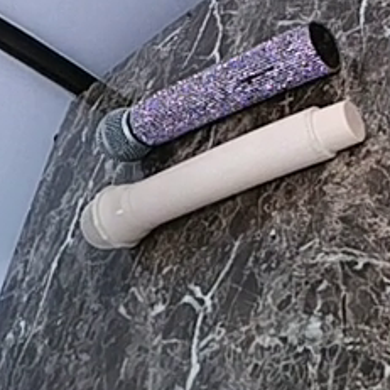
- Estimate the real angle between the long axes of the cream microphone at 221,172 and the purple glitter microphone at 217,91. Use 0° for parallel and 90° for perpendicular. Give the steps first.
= Ends: right 361,116; left 83,233
Axis, left to right (right, down, forward): x=0.73, y=-0.31, z=-0.62
Other ends: right 333,38; left 104,150
Other axis, left to right: x=0.68, y=-0.24, z=-0.69
Result: 6 degrees
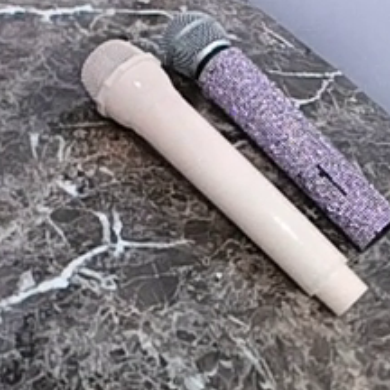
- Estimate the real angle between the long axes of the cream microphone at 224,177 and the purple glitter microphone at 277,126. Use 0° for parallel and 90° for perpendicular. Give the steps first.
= Ends: left 95,50; right 352,304
Axis, right to left (right, down, forward): x=-0.68, y=-0.68, z=0.26
Other ends: upper 170,21; lower 381,234
Other axis, lower to upper: x=-0.62, y=-0.69, z=0.37
Result: 7 degrees
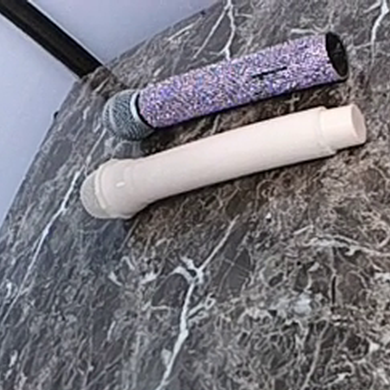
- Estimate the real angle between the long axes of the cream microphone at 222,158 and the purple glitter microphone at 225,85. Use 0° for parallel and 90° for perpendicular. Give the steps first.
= Ends: right 364,123; left 82,202
Axis, left to right (right, down, forward): x=0.79, y=-0.21, z=-0.58
Other ends: right 346,53; left 107,126
Other axis, left to right: x=0.74, y=-0.13, z=-0.66
Result: 7 degrees
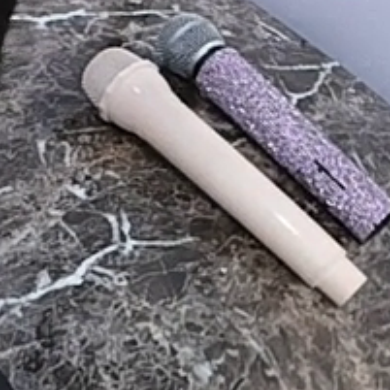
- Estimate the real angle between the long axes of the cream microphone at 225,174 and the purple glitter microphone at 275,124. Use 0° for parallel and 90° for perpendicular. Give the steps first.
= Ends: right 353,295; left 95,57
Axis, left to right (right, down, forward): x=0.70, y=0.66, z=-0.26
Other ends: right 381,226; left 166,25
Other axis, left to right: x=0.65, y=0.67, z=-0.37
Result: 7 degrees
